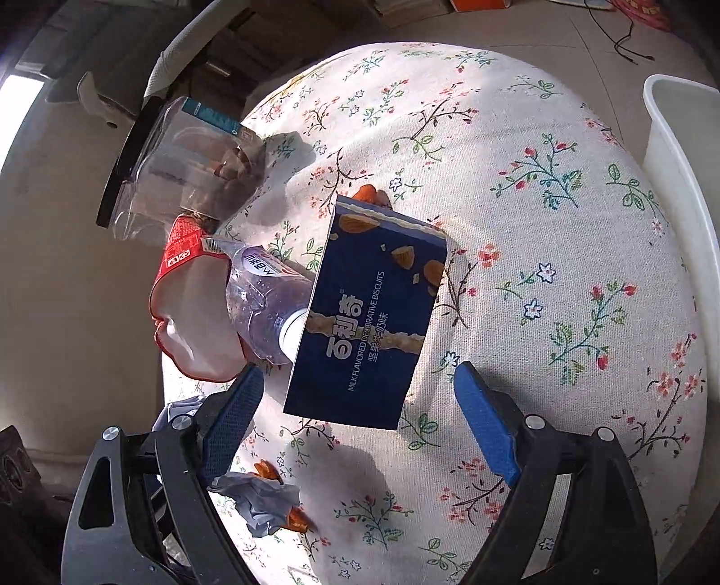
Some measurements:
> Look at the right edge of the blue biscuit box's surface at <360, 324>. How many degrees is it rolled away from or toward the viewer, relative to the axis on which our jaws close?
away by 11°
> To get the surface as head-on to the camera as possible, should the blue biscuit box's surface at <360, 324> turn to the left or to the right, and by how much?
turn it left by 12°
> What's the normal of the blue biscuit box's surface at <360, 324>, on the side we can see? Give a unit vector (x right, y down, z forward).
x=0.20, y=0.02, z=-0.98
